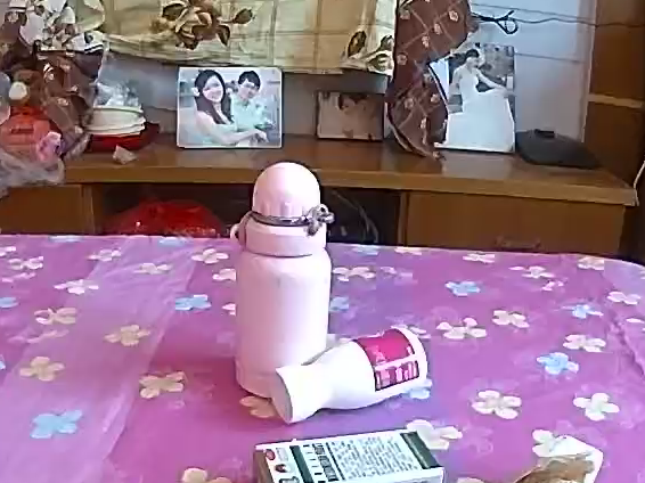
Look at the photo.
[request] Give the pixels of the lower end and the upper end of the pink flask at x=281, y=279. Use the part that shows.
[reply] x=272, y=396 and x=290, y=162
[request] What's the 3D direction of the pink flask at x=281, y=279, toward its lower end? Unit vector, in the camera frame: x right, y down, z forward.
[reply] (-0.09, 0.98, 0.20)
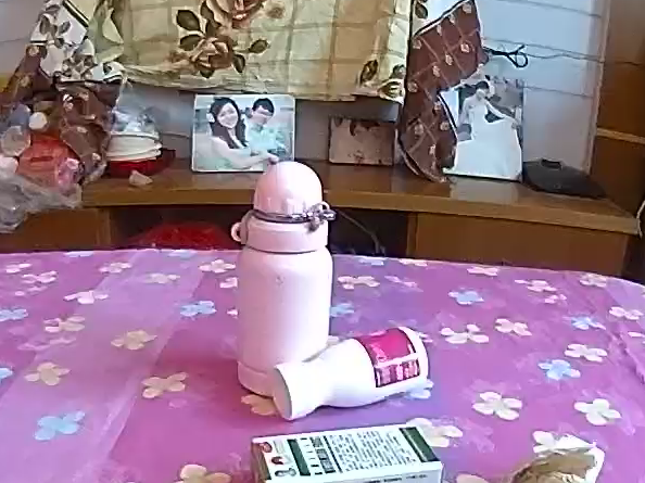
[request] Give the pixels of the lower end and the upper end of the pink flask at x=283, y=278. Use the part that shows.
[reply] x=277, y=396 and x=292, y=162
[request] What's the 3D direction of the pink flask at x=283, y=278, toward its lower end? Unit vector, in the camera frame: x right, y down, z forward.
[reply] (-0.07, 0.99, 0.15)
